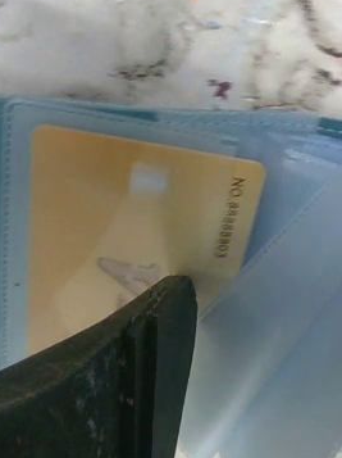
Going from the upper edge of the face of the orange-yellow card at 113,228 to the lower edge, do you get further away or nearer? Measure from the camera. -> Further away.
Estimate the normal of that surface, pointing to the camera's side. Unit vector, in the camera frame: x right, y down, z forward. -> (0.00, 0.52, -0.85)
